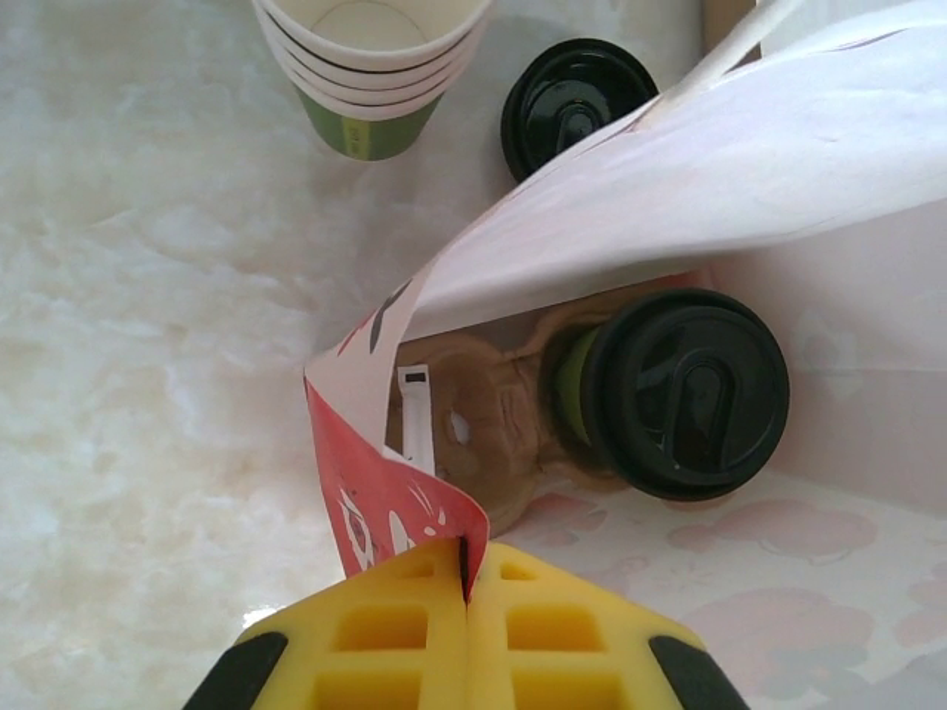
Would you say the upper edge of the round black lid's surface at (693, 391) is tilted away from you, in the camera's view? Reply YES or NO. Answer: NO
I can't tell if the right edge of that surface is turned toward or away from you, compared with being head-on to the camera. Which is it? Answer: Away.
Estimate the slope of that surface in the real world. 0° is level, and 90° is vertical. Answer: 7 degrees.
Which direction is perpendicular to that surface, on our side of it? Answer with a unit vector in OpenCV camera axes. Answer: [0.09, 0.08, -0.99]
